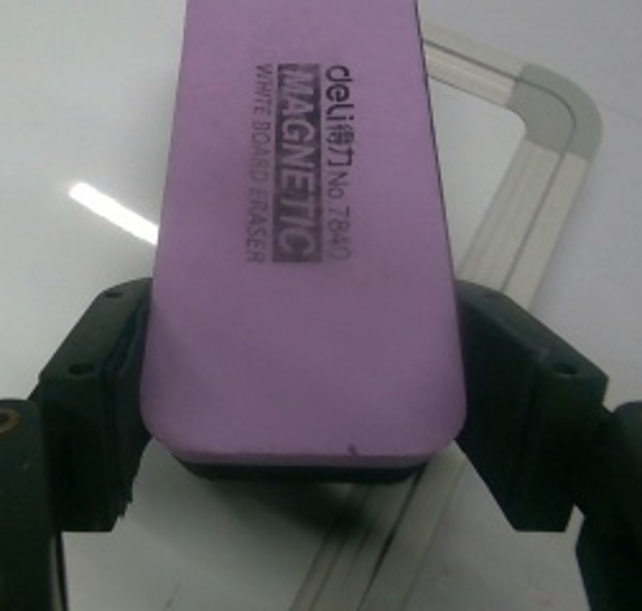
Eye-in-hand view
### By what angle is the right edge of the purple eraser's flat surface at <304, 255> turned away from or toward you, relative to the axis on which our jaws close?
4° toward

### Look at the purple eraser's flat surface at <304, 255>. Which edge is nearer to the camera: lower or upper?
Lower

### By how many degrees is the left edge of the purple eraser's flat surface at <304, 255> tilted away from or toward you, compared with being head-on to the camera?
2° toward

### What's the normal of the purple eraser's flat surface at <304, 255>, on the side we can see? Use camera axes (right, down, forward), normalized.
(0.05, -0.37, -0.93)

